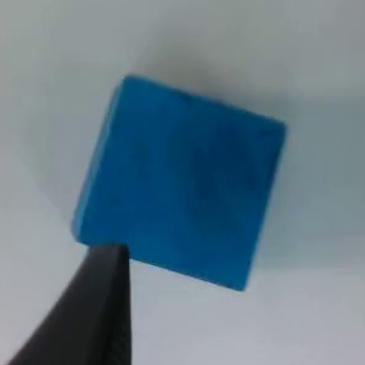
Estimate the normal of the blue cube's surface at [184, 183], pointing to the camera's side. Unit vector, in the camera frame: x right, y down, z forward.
[0.16, 0.00, -0.99]
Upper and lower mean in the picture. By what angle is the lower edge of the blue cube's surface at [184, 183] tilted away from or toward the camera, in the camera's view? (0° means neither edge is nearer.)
0°
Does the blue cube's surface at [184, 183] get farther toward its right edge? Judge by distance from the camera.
yes
